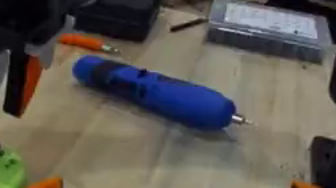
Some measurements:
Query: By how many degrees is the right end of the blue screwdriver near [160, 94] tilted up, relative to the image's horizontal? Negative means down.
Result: -20
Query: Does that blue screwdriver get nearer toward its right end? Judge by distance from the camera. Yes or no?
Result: yes
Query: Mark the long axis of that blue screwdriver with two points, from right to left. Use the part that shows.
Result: [250, 127] and [75, 63]
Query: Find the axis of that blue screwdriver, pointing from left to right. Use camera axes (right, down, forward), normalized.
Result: [0.89, 0.34, -0.30]
